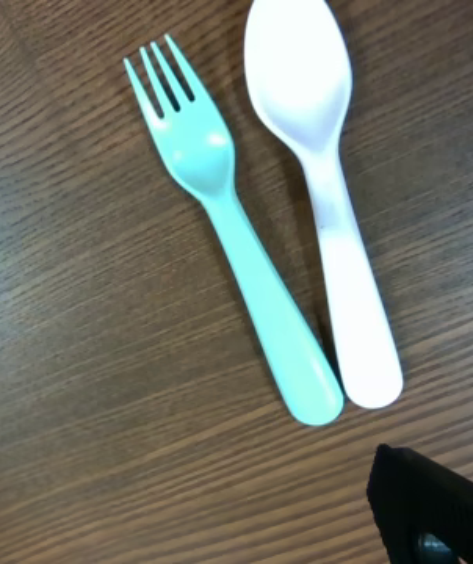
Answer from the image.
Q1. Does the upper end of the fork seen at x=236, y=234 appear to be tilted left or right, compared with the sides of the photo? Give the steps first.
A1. Ends: upper x=144, y=45; lower x=326, y=423
Result: Left.

